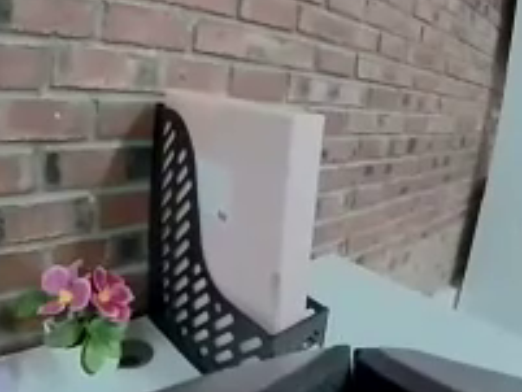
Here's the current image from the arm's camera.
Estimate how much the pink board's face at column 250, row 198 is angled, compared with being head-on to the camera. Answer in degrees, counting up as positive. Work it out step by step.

Normal (right, down, forward): (-0.75, 0.11, -0.65)
Result: -10

